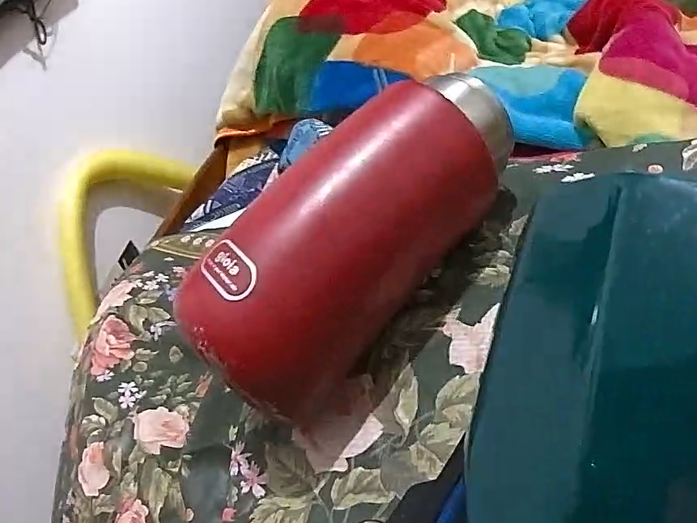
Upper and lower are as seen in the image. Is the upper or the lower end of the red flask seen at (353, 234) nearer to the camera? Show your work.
Ends: upper (496, 97); lower (234, 388)
Axis, lower to upper (right, down, forward): x=0.66, y=-0.72, z=0.23
Result: lower

